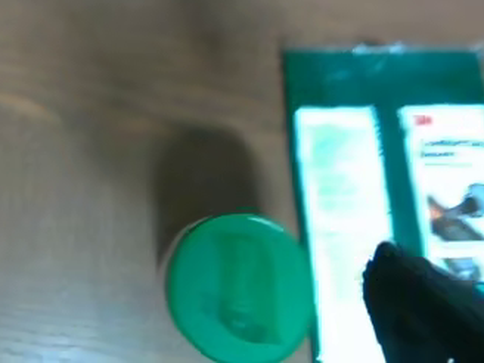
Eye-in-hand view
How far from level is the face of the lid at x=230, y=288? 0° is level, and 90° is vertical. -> 5°
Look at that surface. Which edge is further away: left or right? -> The right edge
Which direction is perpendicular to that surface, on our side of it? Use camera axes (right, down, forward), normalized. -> (0.30, -0.16, -0.94)
